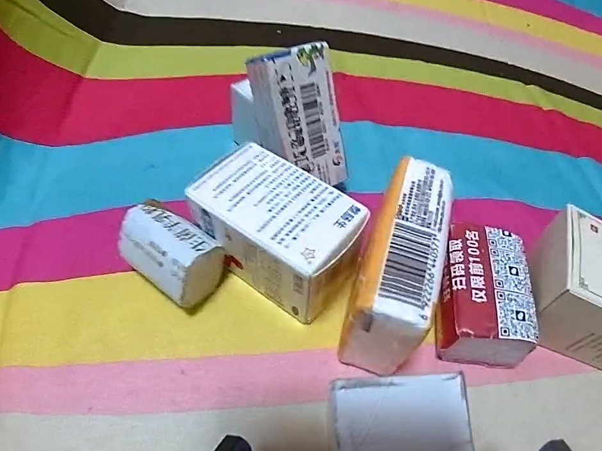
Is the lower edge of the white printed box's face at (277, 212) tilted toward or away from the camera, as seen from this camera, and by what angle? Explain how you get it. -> Normal (right, down, forward): (0.03, -0.61, -0.79)
Result: 40° toward the camera
